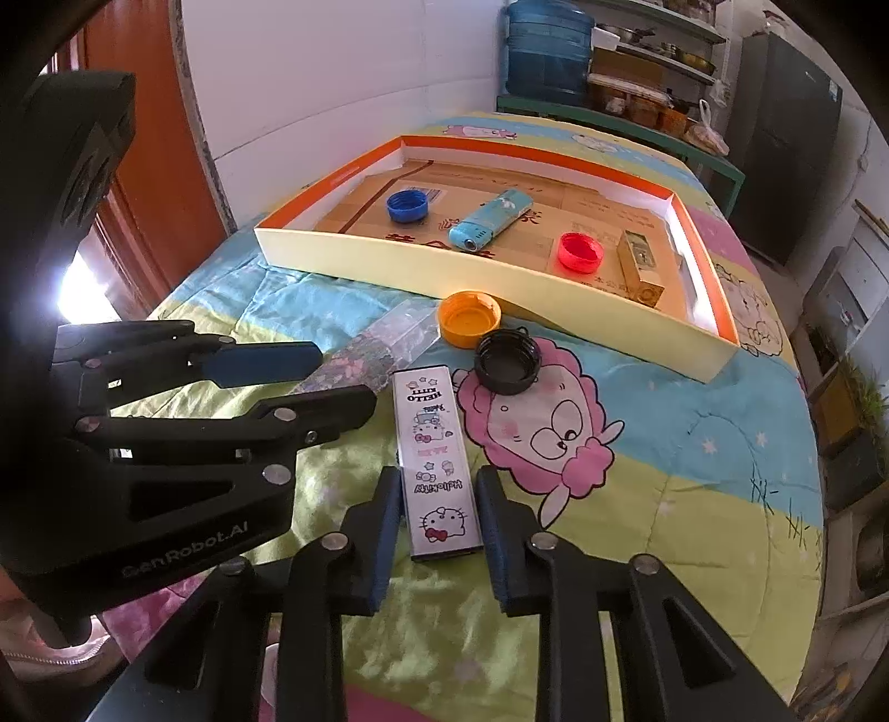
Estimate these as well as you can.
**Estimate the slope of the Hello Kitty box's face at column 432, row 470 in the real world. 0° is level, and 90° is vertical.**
2 degrees

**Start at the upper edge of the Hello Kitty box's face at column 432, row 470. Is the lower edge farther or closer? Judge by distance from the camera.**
Closer

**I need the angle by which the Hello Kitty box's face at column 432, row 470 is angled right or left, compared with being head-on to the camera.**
5 degrees left

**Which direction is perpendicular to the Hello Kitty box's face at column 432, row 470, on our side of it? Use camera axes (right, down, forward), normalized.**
[-0.05, -0.63, -0.78]

